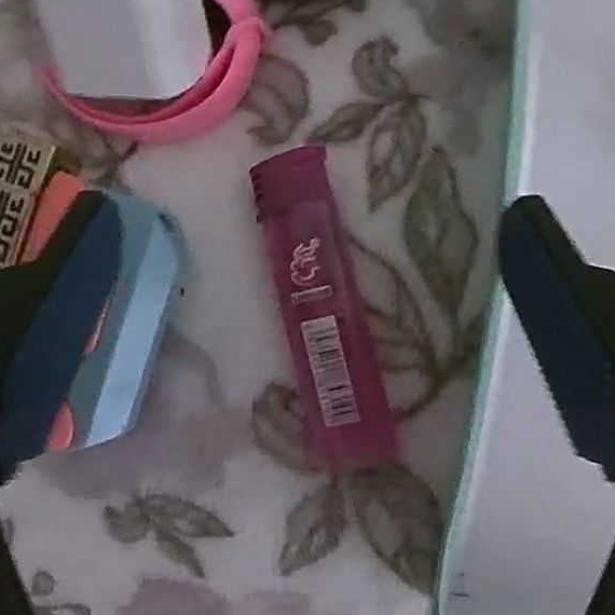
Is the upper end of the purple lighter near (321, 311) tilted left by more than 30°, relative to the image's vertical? no
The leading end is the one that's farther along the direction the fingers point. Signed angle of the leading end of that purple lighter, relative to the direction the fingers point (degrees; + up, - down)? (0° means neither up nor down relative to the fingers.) 47
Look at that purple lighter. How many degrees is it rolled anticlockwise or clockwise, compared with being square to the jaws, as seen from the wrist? 18° anticlockwise
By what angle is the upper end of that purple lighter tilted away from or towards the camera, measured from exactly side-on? 3° away
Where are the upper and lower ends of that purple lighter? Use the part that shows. (282, 151) and (361, 468)
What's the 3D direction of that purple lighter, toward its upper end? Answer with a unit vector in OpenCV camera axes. [-0.23, -0.97, 0.05]
